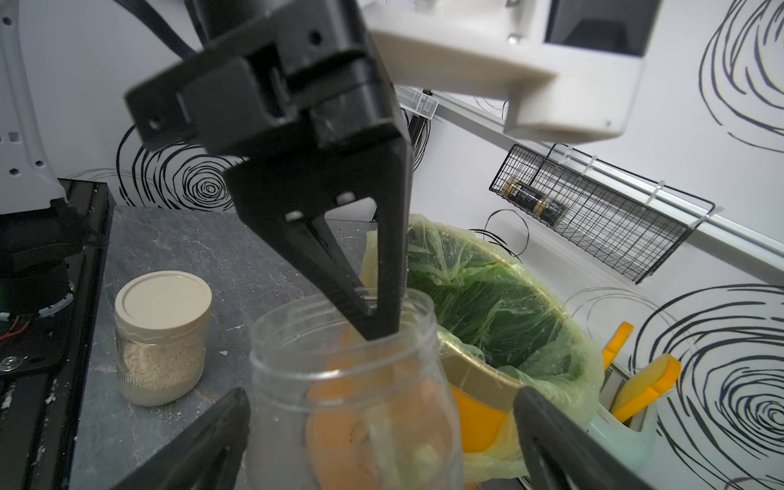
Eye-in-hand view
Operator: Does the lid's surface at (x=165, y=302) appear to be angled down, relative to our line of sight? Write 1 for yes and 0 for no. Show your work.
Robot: Normal (right, down, forward): x=0.40, y=-0.80, z=-0.44
Result: 0
